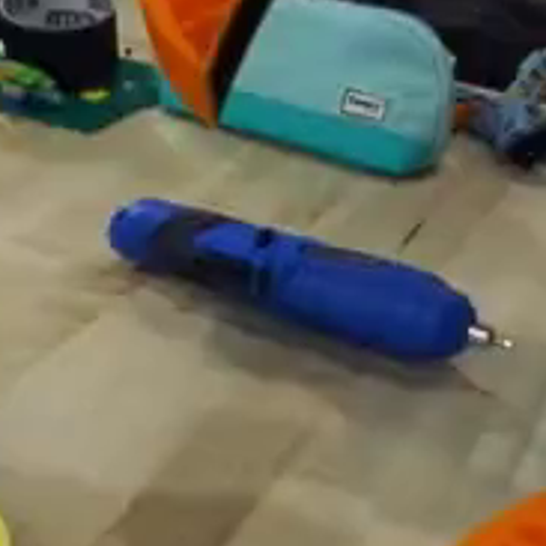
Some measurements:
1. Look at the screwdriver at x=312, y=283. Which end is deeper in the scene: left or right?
Left
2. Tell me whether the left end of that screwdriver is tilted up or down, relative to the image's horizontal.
Up
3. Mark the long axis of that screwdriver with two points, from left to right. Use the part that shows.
x=112, y=218 and x=507, y=346
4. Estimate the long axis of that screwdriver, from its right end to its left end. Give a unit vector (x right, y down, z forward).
(-0.86, -0.27, 0.42)
